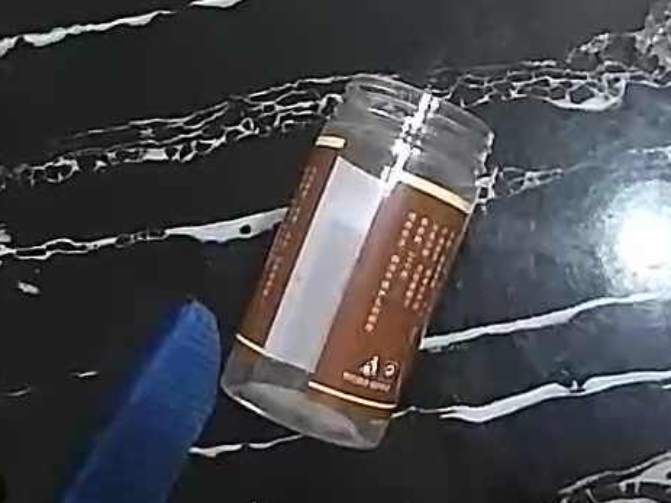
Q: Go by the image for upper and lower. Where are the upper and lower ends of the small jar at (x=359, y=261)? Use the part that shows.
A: (x=421, y=89) and (x=300, y=433)
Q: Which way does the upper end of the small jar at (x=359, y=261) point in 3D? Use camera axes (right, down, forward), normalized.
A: [0.34, -0.94, 0.03]
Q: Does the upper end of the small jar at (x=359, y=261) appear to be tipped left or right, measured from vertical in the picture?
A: right
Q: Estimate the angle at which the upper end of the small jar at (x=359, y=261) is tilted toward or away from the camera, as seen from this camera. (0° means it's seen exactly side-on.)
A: 2° away
